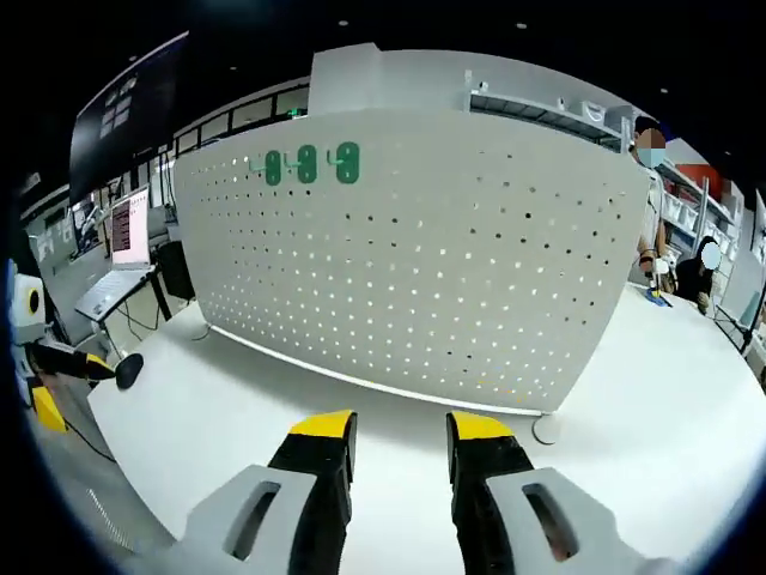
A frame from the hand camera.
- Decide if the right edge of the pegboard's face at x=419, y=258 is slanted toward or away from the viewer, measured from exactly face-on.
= toward the viewer
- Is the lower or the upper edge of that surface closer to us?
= the upper edge
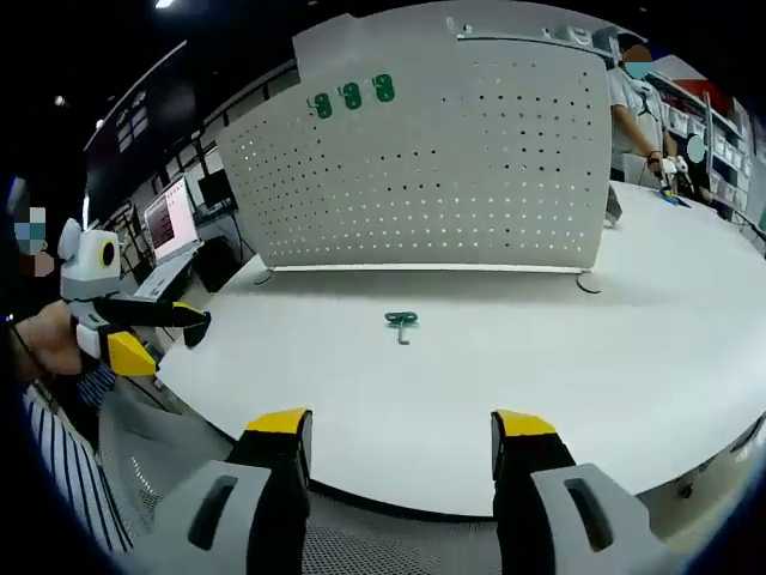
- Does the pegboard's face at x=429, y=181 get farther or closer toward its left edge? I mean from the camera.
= farther
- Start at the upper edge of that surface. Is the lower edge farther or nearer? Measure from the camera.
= farther
